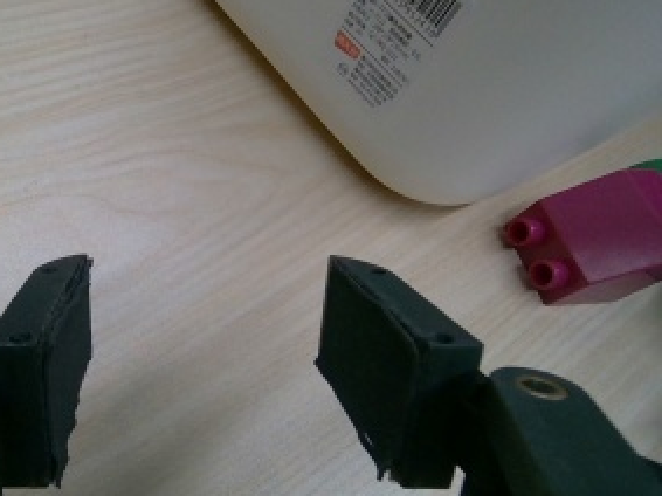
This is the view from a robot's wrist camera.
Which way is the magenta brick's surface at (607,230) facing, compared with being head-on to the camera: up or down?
up
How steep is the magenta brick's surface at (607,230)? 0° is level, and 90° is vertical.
41 degrees
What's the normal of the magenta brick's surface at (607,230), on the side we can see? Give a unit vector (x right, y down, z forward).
[-0.22, -0.37, -0.90]
